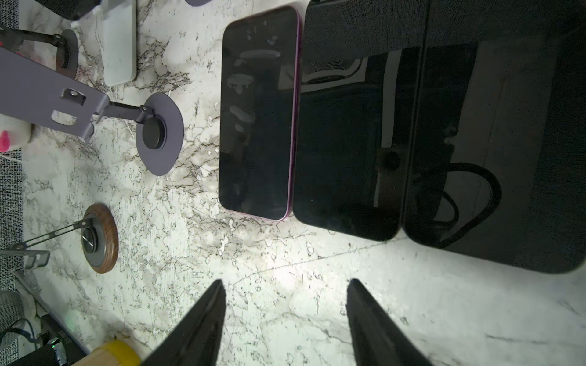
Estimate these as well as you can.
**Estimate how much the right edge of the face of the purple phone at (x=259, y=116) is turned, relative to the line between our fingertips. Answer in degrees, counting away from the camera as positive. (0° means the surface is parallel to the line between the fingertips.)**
-28

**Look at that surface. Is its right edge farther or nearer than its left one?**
Nearer

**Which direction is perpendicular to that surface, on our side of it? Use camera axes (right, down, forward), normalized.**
x=-0.42, y=0.08, z=-0.90

